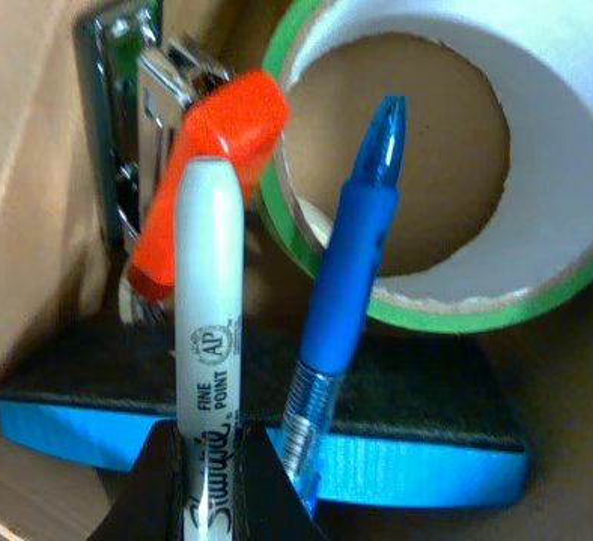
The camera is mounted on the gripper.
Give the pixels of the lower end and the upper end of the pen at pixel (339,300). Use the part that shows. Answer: (283,504) and (394,95)
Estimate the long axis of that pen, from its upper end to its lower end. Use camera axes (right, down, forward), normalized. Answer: (-0.21, 0.93, 0.31)
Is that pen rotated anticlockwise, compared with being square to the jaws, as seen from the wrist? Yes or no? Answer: No.
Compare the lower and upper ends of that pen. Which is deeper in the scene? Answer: The lower end.
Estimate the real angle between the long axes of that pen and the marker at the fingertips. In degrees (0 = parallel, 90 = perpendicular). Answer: 10°.
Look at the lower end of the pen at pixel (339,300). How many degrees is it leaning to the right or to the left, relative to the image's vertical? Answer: To the left by 15°.
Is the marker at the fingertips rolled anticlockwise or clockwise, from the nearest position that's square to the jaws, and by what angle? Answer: Anticlockwise by 1°.
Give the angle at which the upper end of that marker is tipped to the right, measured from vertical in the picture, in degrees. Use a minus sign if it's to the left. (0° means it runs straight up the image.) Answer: -1
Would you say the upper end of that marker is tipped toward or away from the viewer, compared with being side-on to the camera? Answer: Toward the viewer.
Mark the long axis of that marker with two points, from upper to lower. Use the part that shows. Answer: (205,158) and (211,539)
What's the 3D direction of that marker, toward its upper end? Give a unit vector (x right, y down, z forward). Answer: (0.05, -0.94, -0.33)
